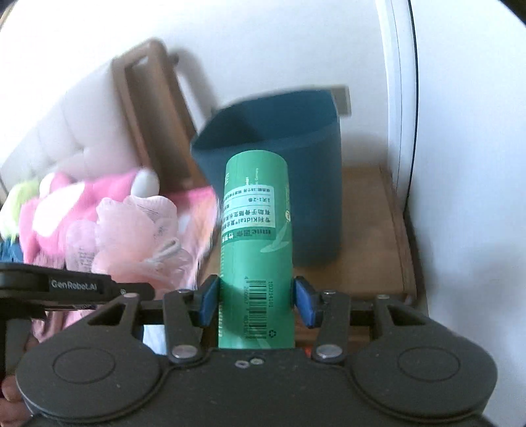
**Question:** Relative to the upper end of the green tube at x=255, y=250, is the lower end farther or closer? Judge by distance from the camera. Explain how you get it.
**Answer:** Ends: lower x=255, y=349; upper x=256, y=149
Axis, upper to lower (right, down, forward): (0.00, 0.93, -0.37)
Result: Closer

